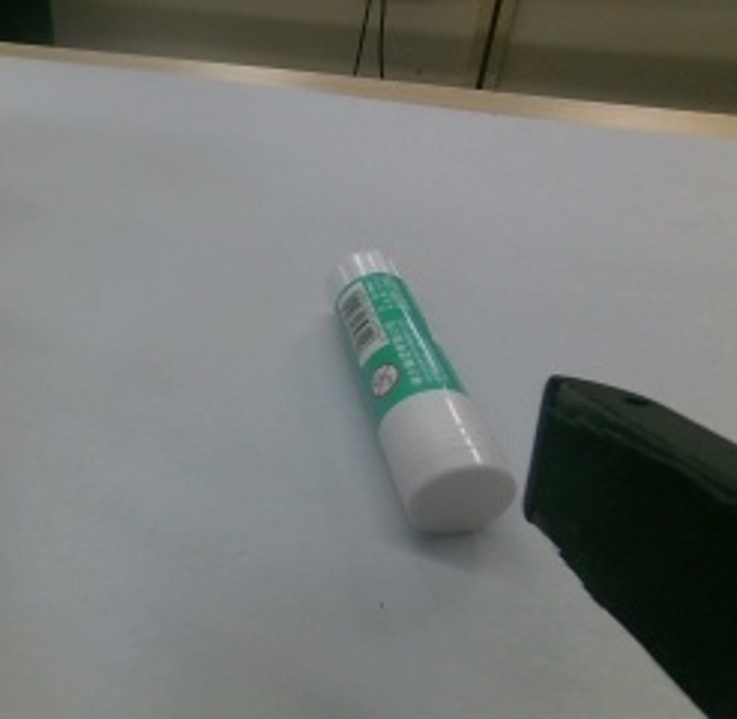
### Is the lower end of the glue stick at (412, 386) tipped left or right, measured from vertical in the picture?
Right

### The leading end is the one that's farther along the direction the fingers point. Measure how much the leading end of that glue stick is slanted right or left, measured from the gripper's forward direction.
Left by 2 deg

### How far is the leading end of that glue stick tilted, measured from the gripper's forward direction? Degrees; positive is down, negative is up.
-24

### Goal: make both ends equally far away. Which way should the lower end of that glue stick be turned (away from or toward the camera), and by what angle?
Turn it away from the camera by 44 deg

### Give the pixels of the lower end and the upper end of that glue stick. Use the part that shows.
(473, 529) and (354, 253)

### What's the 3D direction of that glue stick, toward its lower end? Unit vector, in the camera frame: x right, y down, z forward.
[0.24, 0.67, -0.71]

